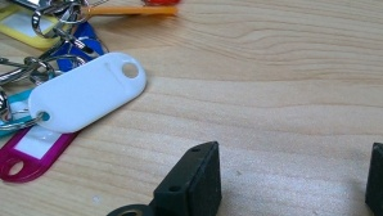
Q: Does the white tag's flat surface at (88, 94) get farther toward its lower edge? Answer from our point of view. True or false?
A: False.
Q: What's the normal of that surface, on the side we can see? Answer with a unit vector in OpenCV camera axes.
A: [0.28, -0.18, -0.94]
